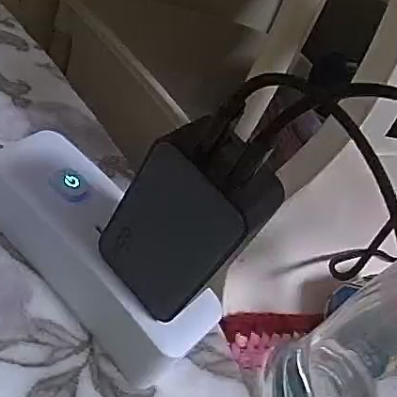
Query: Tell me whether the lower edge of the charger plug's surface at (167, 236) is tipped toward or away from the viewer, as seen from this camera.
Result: away
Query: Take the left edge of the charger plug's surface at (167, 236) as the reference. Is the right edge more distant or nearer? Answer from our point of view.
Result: nearer
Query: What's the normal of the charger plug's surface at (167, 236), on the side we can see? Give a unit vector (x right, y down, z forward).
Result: [-0.49, 0.36, -0.80]
